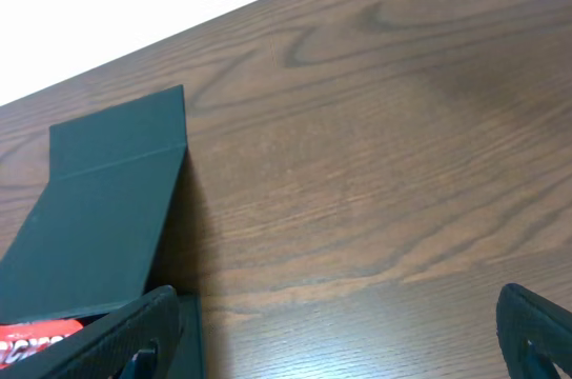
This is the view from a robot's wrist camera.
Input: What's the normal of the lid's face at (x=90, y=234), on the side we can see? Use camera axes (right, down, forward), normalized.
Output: (-0.38, -0.57, -0.73)
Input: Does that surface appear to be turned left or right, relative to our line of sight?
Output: Left.
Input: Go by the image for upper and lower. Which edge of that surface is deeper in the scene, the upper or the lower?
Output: The upper edge.
